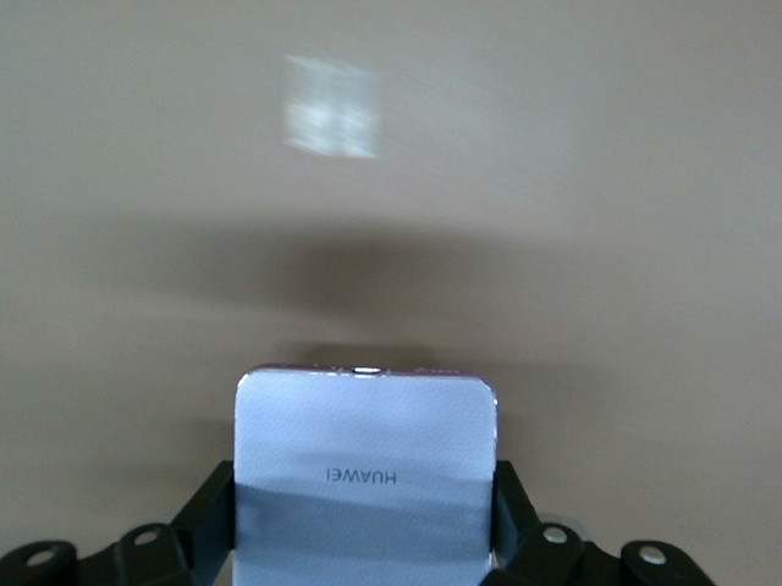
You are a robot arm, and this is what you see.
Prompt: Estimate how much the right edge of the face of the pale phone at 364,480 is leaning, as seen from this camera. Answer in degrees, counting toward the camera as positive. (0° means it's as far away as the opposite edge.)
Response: 4

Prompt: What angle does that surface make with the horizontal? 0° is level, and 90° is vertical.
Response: 13°

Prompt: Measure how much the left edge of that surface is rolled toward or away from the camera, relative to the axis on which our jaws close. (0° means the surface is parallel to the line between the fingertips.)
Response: 1° away from the camera

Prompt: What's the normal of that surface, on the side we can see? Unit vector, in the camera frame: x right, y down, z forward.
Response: (-0.02, -0.02, -1.00)

